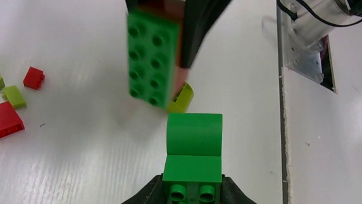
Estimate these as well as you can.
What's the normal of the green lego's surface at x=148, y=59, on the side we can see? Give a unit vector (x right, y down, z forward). x=-0.31, y=0.57, z=-0.76
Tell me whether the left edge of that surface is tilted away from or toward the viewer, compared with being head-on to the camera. away
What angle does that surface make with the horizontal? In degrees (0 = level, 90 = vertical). 76 degrees
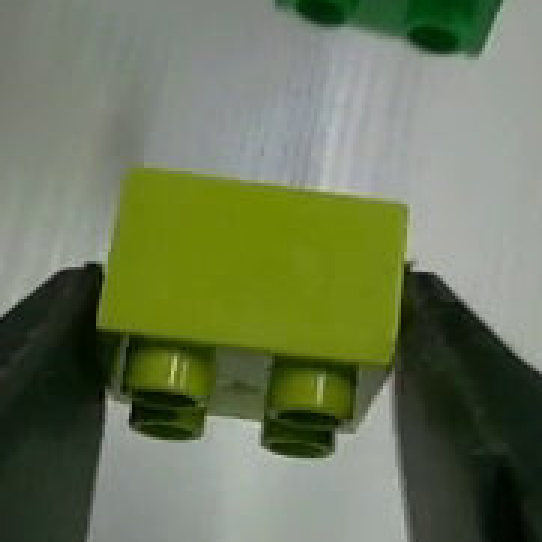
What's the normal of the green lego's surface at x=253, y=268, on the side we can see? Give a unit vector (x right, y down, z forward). x=0.05, y=-0.26, z=-0.96
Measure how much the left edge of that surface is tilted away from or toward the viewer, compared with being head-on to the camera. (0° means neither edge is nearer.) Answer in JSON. {"direction": "toward", "degrees": 2}
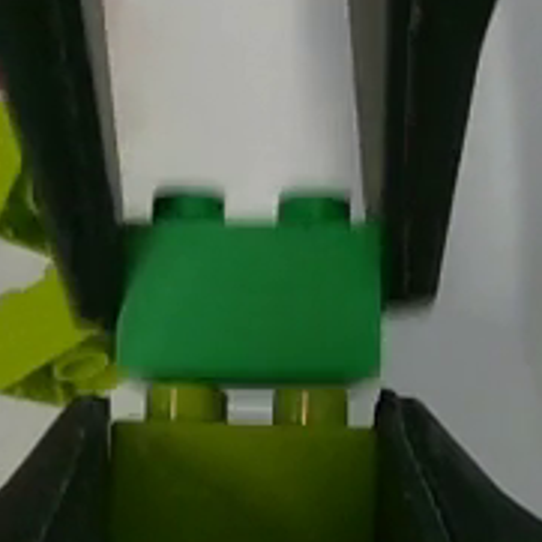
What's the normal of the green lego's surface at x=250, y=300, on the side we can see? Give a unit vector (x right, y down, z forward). x=-0.02, y=-0.18, z=-0.98
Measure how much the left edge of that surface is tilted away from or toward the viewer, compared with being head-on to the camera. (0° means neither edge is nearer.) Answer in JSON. {"direction": "away", "degrees": 2}
